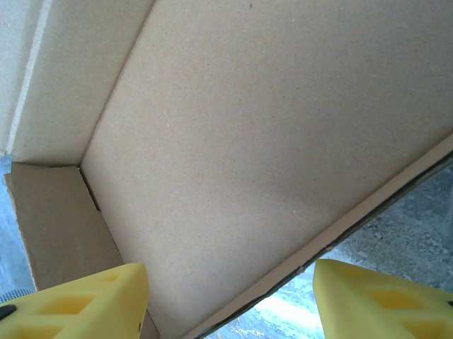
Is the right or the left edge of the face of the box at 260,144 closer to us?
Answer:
Right
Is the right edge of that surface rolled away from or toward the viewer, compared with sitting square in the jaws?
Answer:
Toward
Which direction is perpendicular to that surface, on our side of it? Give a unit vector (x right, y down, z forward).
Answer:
(-0.62, 0.04, -0.78)
